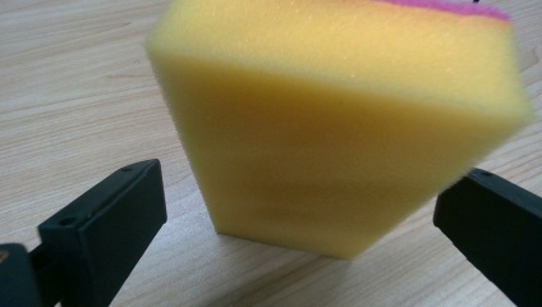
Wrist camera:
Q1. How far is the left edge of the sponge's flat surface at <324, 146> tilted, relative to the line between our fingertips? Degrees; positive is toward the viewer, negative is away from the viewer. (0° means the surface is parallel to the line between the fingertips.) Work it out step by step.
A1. Normal (right, down, forward): (-0.20, 0.81, -0.55)
Line between the fingertips: (1.00, 0.00, 0.00)
Result: -11

